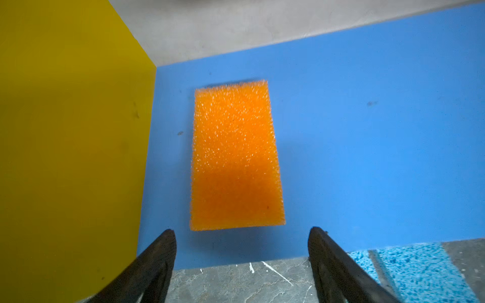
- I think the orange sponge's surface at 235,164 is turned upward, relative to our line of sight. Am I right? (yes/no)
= Yes.
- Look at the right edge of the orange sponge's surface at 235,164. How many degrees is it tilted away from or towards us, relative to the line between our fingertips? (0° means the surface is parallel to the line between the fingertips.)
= 8 deg towards us.
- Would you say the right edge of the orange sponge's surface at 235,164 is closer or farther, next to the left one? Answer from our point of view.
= Closer.
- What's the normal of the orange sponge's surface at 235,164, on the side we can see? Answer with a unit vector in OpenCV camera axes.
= (-0.12, -0.31, -0.94)
